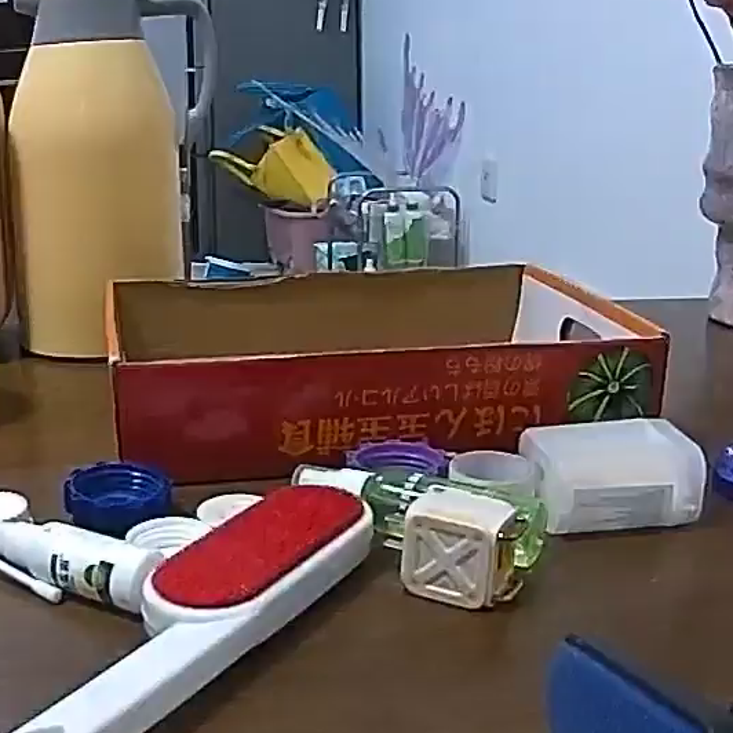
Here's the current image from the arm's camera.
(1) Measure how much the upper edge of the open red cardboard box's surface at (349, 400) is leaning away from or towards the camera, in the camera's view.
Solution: towards the camera by 21°
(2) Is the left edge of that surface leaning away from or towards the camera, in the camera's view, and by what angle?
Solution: towards the camera by 14°
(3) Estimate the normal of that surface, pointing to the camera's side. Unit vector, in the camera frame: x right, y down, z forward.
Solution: x=0.24, y=0.32, z=-0.92
